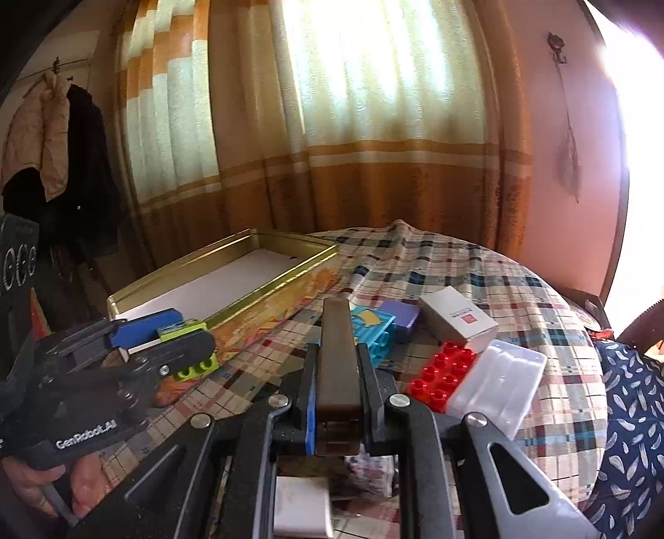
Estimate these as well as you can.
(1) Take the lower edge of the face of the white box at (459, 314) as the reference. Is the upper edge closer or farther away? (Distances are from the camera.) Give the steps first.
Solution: Normal (right, down, forward): (-0.14, -0.90, -0.42)
Result: farther away
